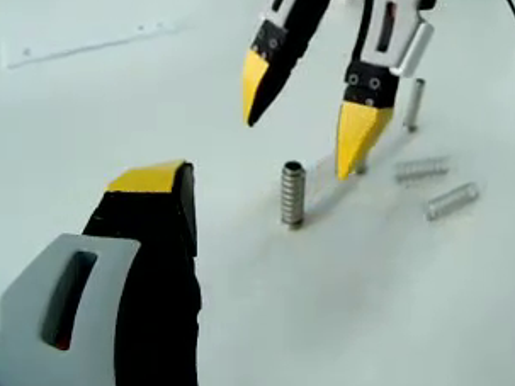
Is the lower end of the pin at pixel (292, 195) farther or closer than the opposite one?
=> farther
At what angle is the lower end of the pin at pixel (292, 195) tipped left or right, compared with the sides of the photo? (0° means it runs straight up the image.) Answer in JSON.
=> {"direction": "left", "degrees": 2}
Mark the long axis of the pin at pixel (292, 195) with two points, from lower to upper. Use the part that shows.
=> (292, 228) and (293, 162)
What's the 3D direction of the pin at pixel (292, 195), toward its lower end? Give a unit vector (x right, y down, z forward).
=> (0.01, 0.71, 0.70)
